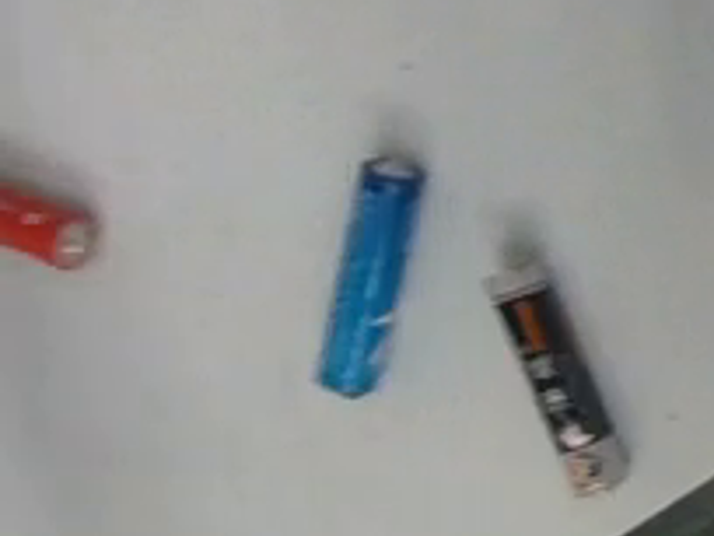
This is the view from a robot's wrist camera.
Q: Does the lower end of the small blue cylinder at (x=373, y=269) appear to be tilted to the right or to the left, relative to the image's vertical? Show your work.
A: Ends: lower (x=344, y=397); upper (x=402, y=143)
Result: To the left.
